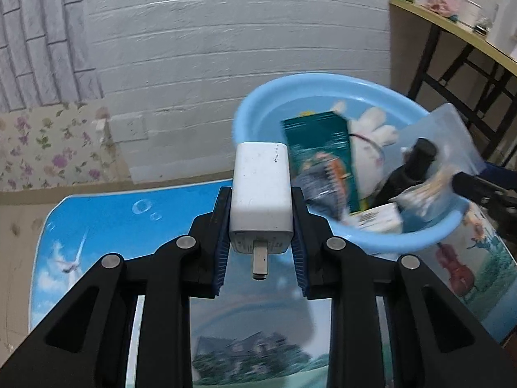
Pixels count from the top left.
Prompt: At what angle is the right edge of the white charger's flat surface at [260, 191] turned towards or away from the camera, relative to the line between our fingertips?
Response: away from the camera by 4°

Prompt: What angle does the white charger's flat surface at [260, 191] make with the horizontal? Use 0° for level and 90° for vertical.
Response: 12°

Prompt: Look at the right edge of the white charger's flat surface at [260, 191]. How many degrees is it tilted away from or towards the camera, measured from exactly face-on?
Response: away from the camera by 6°

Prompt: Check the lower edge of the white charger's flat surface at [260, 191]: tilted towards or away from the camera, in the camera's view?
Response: towards the camera

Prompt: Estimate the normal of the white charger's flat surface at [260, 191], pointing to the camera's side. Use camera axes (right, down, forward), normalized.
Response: [0.09, -0.45, -0.89]

